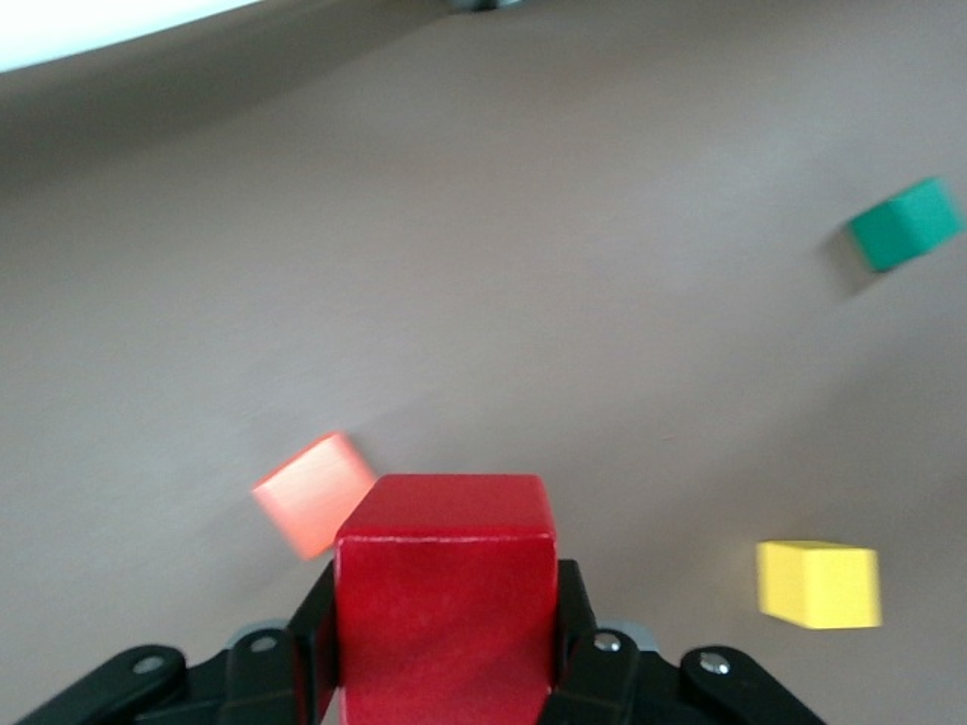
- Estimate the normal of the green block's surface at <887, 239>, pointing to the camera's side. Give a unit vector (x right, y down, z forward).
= (-0.88, 0.39, -0.26)
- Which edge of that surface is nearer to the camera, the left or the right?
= The right edge.
